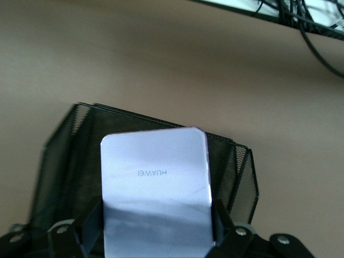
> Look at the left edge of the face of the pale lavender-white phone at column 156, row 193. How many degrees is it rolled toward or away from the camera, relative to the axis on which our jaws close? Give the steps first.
Normal (right, down, forward): [-0.10, -0.20, -0.97]
Line between the fingertips: [1.00, -0.01, 0.00]
Result: 6° away
